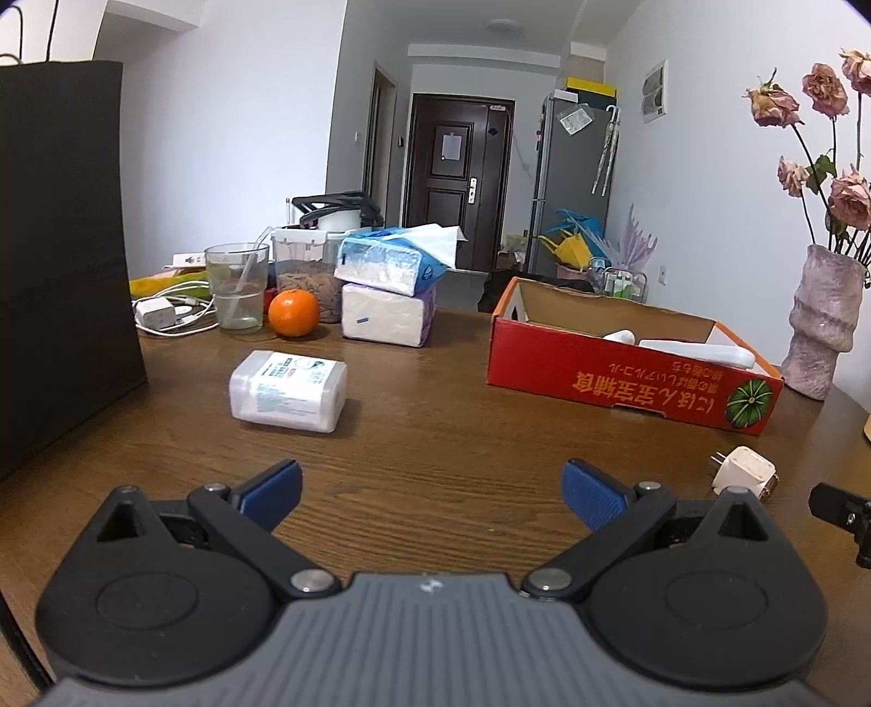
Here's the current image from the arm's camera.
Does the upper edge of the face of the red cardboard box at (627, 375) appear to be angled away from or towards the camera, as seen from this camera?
Towards
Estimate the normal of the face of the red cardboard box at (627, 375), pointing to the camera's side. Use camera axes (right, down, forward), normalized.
(-0.27, 0.39, -0.88)
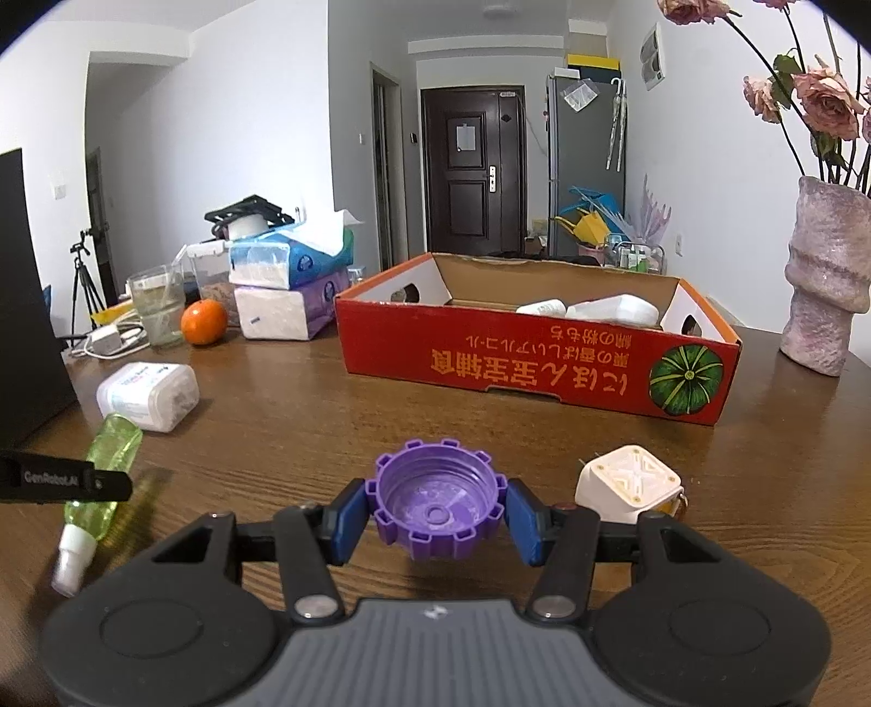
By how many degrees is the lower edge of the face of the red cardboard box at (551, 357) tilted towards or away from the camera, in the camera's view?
Away by 26°
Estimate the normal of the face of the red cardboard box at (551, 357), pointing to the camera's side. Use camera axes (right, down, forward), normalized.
(-0.35, 0.44, -0.83)
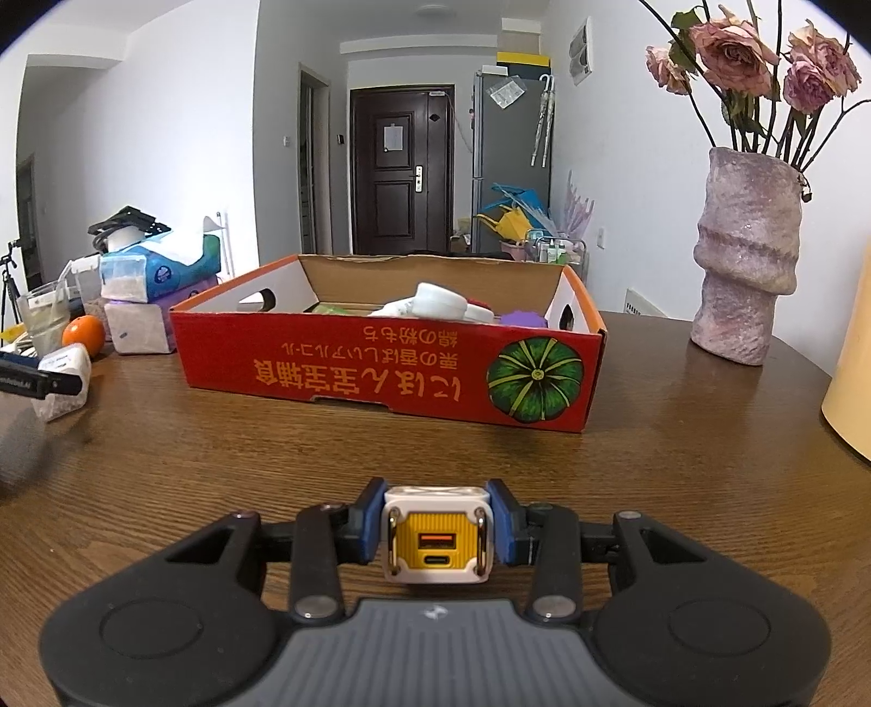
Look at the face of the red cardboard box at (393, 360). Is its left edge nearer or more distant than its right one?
More distant
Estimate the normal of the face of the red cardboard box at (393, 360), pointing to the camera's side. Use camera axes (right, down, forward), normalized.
(-0.20, 0.44, -0.88)
